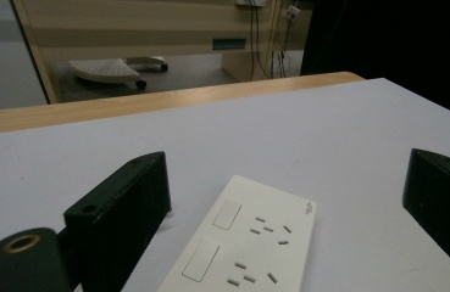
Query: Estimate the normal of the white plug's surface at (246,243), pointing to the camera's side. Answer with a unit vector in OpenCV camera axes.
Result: [0.09, -0.80, -0.60]
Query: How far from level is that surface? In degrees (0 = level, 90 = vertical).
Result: 1°
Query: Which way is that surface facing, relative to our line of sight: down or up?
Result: Up
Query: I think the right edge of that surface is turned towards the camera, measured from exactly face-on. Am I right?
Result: Nope
